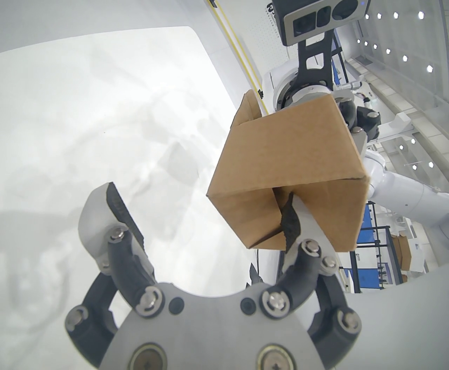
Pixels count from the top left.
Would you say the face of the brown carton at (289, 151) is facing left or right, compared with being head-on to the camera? left
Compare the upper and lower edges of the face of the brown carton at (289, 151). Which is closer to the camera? lower
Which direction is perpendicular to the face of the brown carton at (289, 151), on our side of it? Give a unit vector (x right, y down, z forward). (-0.43, -0.61, -0.67)
